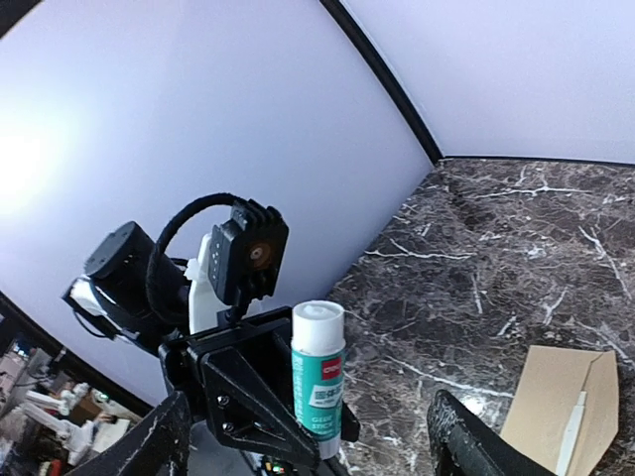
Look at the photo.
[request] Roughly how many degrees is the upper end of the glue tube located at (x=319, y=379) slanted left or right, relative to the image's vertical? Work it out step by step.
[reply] Ends: upper (x=313, y=300); lower (x=324, y=458)
Result: 4° left
